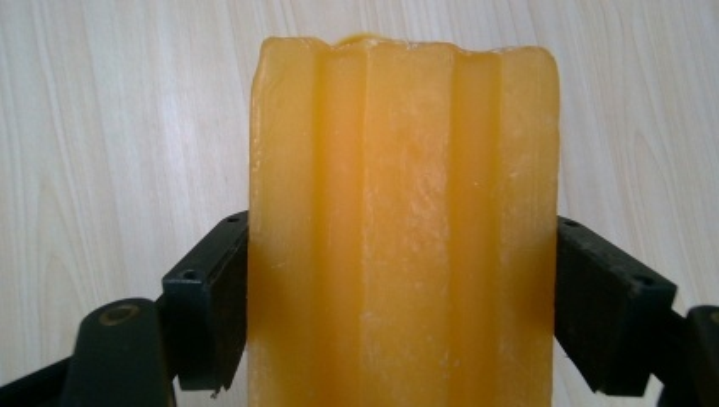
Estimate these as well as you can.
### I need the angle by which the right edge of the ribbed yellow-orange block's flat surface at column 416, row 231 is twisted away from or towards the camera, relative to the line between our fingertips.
1° towards the camera

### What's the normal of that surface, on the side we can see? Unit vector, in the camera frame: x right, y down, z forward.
[-0.01, 0.00, -1.00]

